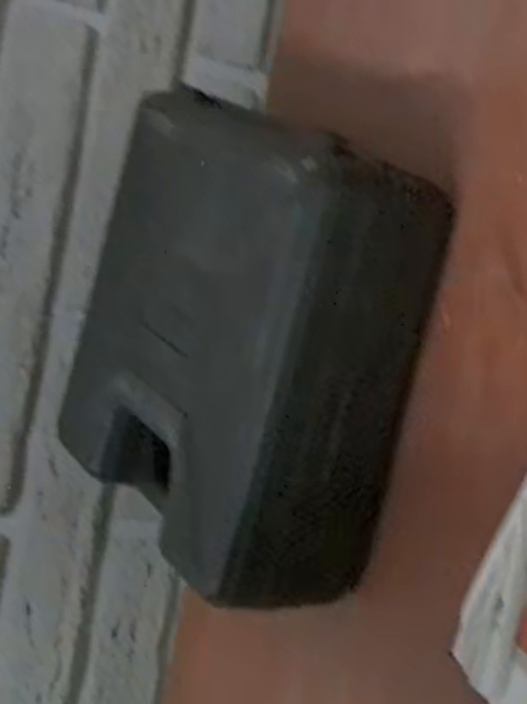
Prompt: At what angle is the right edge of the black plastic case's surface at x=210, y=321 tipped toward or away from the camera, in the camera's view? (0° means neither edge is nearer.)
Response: Toward by 67°

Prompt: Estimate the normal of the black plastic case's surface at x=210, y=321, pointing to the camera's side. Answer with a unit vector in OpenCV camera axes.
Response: [-0.89, -0.16, -0.42]

